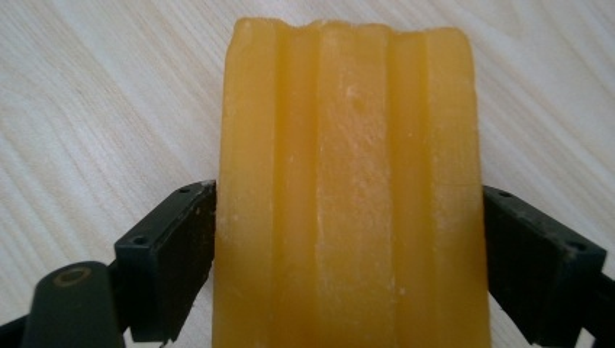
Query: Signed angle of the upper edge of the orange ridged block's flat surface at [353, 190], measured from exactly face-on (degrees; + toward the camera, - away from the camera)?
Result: -5
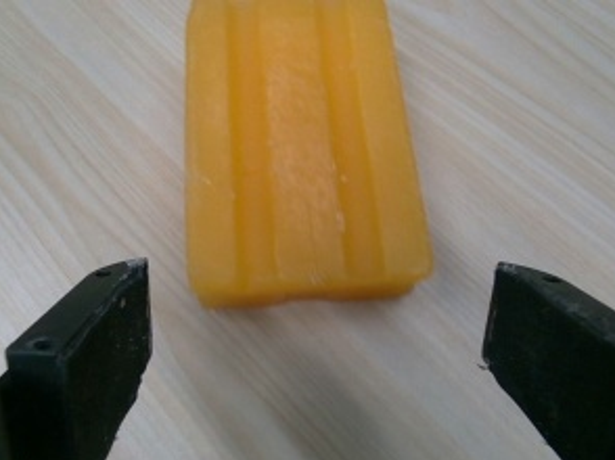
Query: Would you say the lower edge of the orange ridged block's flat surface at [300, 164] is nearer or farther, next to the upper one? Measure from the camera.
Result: Nearer.
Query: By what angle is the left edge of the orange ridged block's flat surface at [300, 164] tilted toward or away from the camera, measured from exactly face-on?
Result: Toward by 4 degrees.
